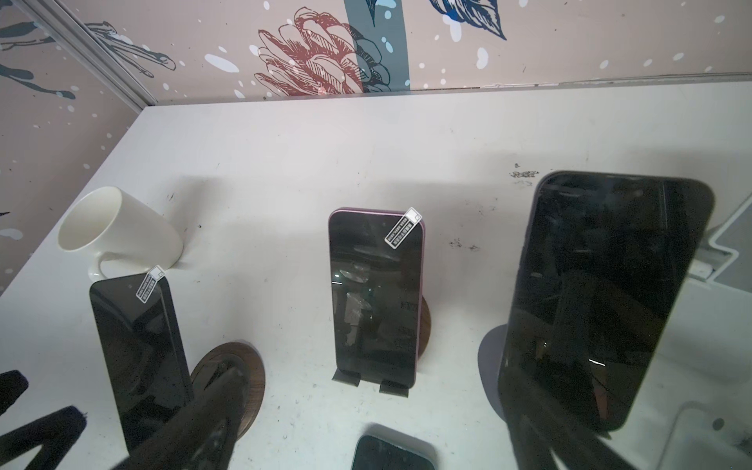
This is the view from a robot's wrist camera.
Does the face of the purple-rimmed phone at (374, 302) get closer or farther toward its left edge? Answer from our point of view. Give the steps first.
Normal (right, down, forward): x=-0.25, y=0.34, z=-0.91
Result: farther
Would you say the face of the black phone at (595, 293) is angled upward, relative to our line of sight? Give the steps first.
Normal (right, down, forward): x=-0.36, y=0.30, z=-0.88
Result: no
